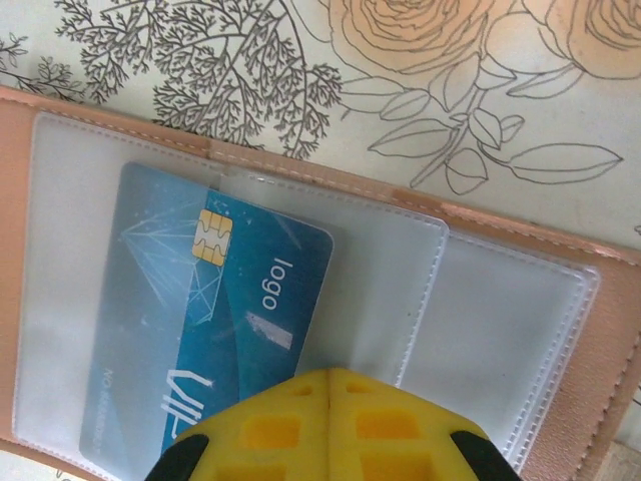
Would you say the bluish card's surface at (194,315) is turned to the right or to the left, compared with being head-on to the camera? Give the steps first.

Normal (right, down, forward): (-0.27, 0.11, -0.96)
Result: to the left

